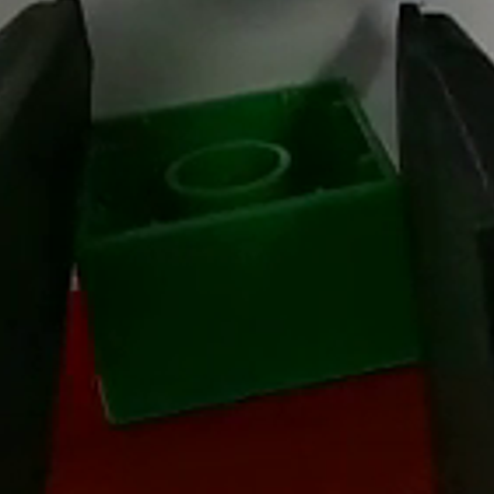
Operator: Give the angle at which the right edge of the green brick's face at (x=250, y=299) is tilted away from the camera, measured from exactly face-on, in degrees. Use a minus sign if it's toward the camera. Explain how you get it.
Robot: Normal (right, down, forward): [0.08, 0.28, -0.96]
Result: 5
